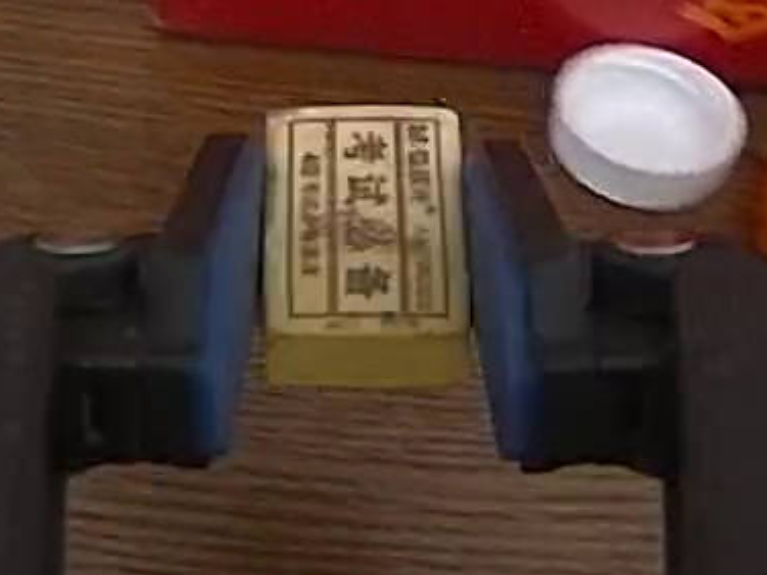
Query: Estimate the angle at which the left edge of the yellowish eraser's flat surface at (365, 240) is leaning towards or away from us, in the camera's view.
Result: away from us by 4°
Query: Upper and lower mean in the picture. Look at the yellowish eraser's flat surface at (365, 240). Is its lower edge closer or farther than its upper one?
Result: closer
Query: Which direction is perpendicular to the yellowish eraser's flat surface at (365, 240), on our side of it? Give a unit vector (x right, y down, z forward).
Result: (-0.05, -0.48, -0.87)
